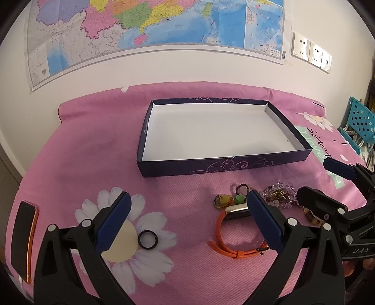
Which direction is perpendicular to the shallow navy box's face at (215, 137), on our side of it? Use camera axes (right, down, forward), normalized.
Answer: (0.01, -0.70, -0.72)
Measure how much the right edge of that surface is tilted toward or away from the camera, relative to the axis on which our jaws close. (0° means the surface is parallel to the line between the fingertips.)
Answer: 0°.
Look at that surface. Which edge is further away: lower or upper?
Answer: Upper.
